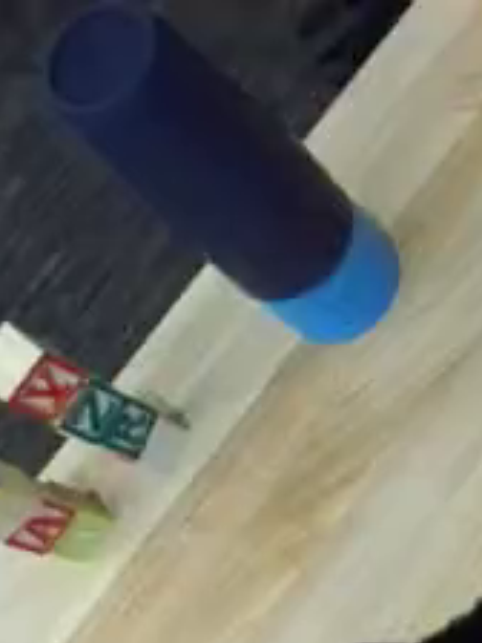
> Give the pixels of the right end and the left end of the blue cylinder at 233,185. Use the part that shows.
374,320 and 67,26
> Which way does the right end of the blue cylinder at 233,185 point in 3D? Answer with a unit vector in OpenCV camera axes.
(0.59, 0.47, 0.66)
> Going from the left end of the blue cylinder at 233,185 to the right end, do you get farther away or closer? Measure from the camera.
farther away
